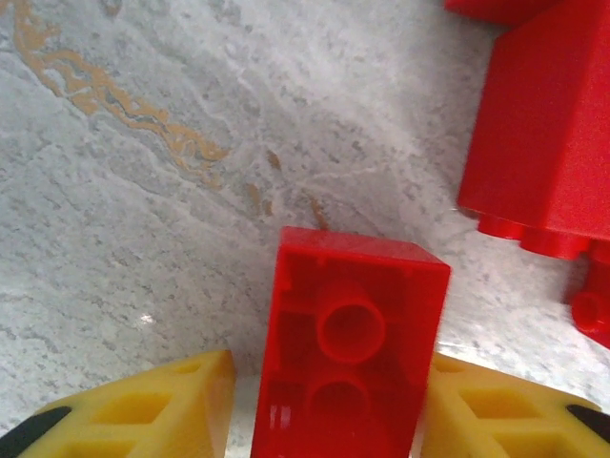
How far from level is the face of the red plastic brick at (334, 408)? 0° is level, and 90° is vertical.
7°.

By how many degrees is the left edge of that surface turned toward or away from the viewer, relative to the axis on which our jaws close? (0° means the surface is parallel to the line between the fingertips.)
0°.

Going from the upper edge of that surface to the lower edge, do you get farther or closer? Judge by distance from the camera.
Farther.

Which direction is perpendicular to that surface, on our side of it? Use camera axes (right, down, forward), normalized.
x=-0.02, y=0.09, z=-1.00

